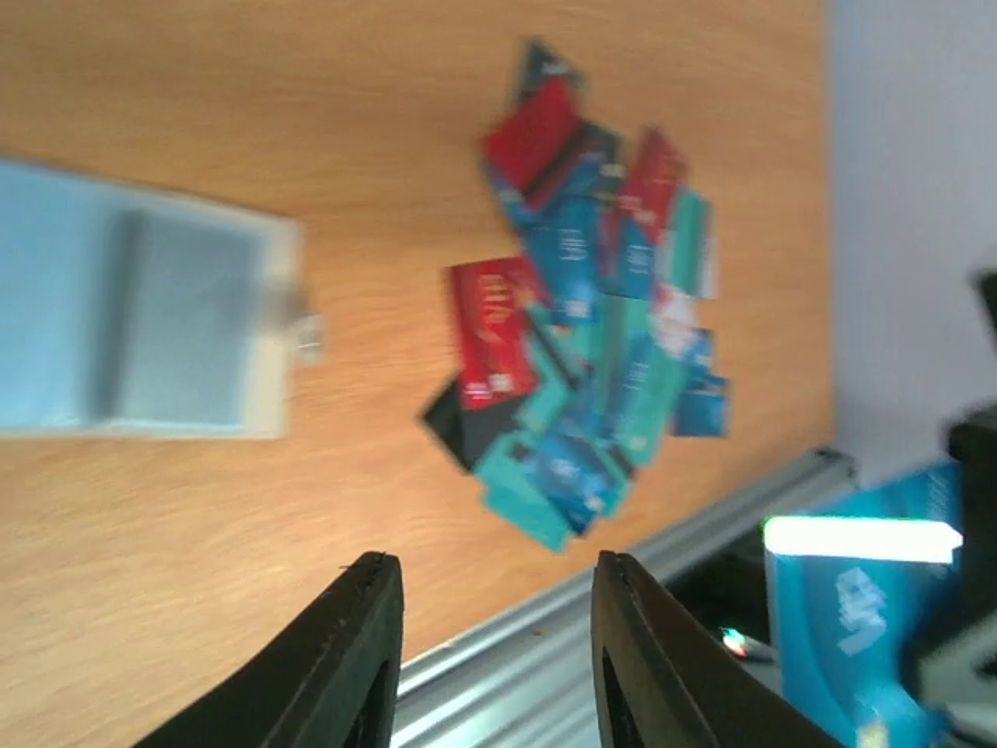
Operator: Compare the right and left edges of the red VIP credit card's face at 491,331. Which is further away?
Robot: right
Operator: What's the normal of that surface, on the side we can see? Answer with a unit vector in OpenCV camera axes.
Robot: (0.63, 0.04, -0.77)
